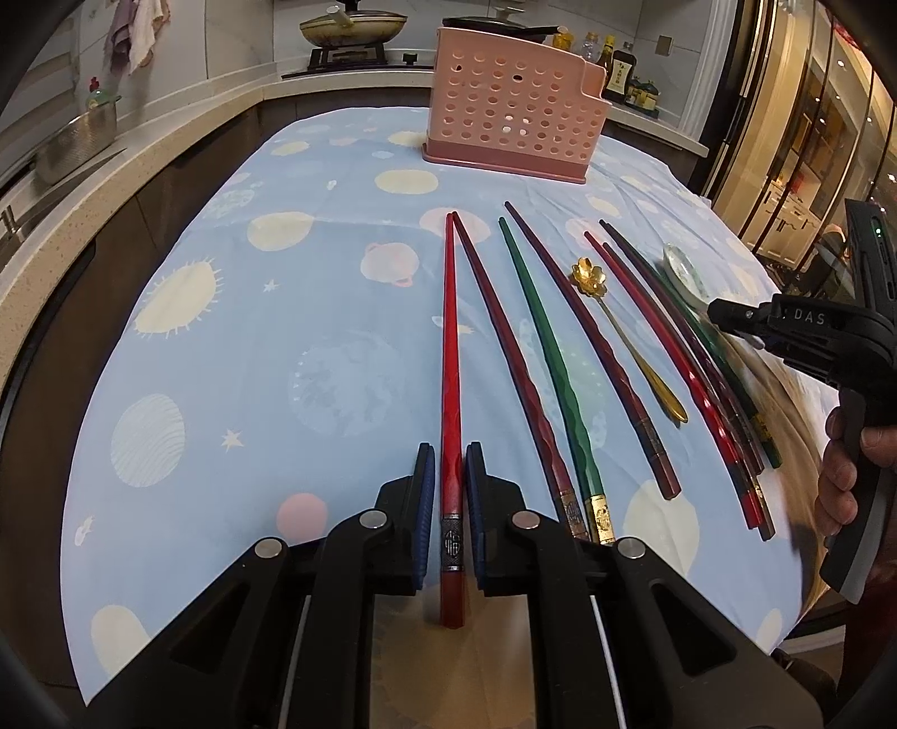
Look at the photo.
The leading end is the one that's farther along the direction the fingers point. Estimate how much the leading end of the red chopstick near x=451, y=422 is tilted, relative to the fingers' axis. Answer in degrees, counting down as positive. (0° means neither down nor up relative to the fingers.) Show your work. Ends: upper x=449, y=213; lower x=452, y=628
Axis, lower to upper (right, down, forward): (0.00, -0.77, 0.64)
Fingers: (-0.01, -0.27, 0.96)
Result: -35
